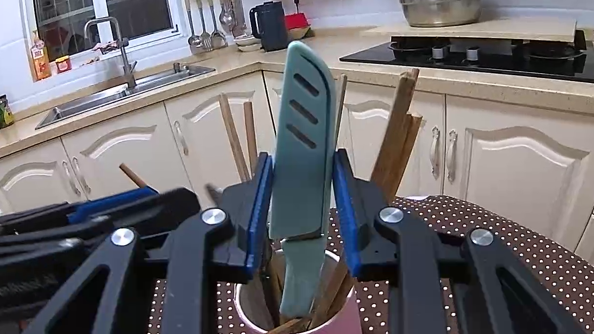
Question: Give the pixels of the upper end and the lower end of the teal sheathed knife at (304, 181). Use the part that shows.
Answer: (307, 42) and (299, 317)

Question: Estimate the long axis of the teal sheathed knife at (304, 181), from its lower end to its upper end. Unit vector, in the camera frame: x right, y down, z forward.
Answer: [0.02, -0.91, -0.41]

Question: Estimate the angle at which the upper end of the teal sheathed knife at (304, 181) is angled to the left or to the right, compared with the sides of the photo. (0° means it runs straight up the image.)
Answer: 2° right

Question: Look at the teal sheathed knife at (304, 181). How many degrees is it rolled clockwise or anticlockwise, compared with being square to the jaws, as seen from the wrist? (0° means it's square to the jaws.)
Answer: 1° clockwise

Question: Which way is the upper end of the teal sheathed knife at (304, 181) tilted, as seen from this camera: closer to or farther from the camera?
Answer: closer

